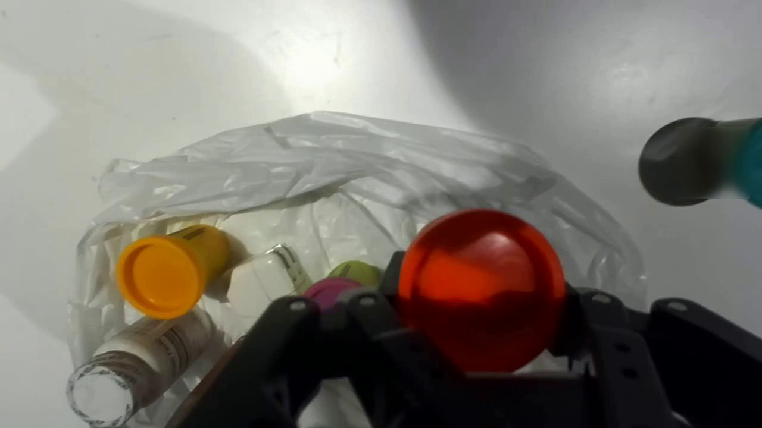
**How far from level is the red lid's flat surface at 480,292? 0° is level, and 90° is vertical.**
18 degrees

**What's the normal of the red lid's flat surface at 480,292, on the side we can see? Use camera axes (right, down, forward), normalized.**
[-0.01, -0.06, -1.00]

